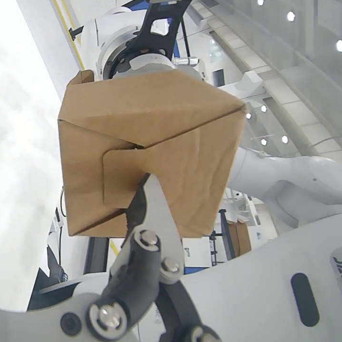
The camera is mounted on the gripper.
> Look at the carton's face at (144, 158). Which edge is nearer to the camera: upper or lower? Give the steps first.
Normal (right, down, forward): (0.26, 0.54, -0.80)
Result: Upper.
